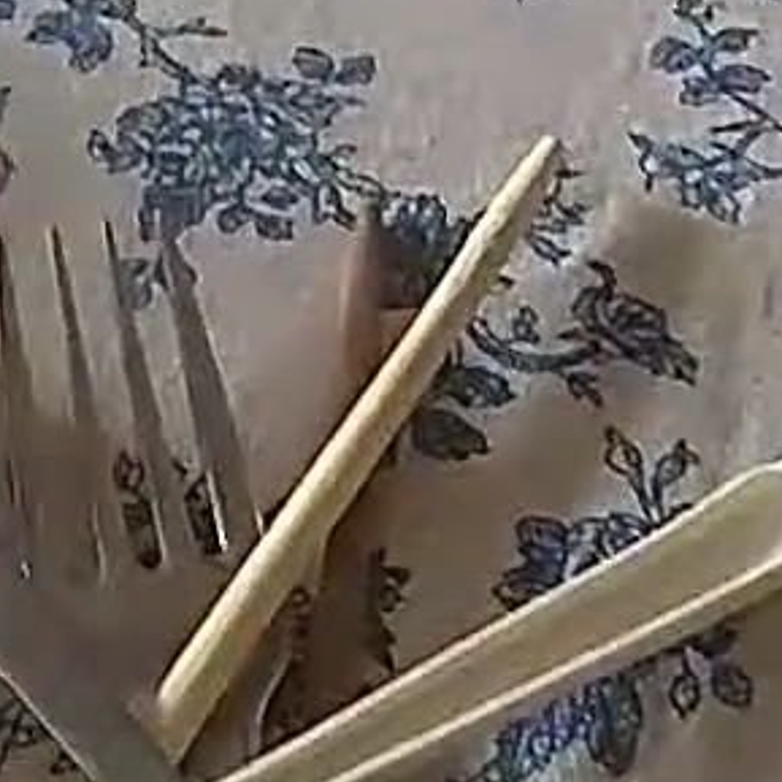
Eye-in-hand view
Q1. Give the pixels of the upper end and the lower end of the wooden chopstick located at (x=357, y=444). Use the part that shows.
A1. (x=557, y=141) and (x=155, y=746)

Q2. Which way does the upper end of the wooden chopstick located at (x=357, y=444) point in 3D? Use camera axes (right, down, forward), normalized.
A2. [0.42, -0.64, 0.65]

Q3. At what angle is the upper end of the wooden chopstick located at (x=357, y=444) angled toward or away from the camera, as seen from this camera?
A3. 40 deg away from the camera

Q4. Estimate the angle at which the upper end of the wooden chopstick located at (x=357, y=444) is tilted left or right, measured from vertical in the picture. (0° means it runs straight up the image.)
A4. 34 deg right

